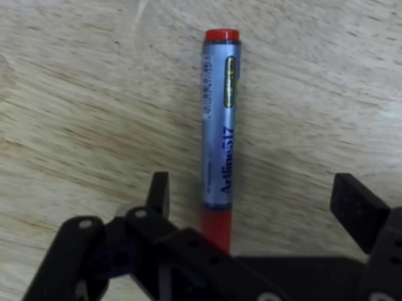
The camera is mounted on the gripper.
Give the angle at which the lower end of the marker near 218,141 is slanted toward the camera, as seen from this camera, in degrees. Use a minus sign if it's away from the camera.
-17
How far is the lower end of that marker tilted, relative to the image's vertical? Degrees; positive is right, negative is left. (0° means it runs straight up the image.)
-2
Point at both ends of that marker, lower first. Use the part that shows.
214,251 and 222,29
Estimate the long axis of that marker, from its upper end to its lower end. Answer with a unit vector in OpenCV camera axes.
(-0.02, 0.96, 0.28)
